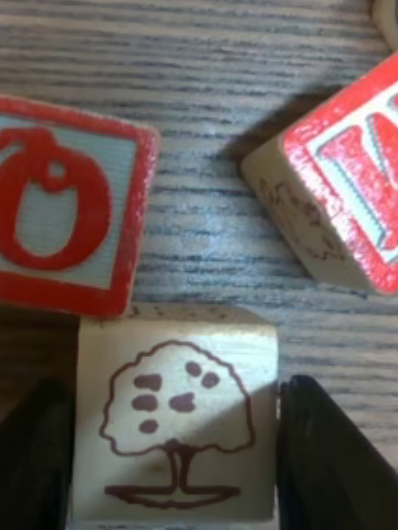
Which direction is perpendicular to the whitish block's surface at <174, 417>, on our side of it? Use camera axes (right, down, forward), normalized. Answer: [0.09, 0.07, -0.99]
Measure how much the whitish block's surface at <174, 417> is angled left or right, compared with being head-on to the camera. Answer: Right by 3°
